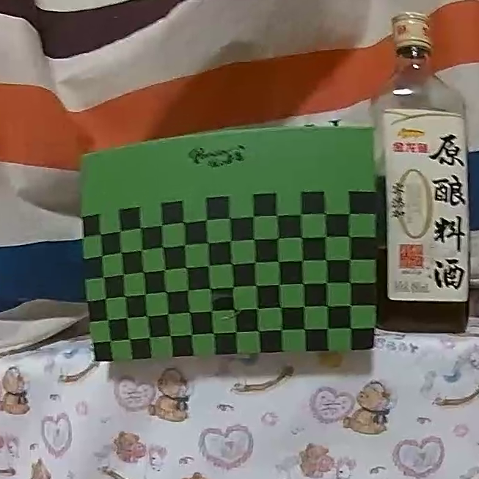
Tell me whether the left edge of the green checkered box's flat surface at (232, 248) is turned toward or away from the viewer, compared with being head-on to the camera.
away
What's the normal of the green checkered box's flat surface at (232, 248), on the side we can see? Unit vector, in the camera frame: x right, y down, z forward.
[-0.13, -0.01, -0.99]
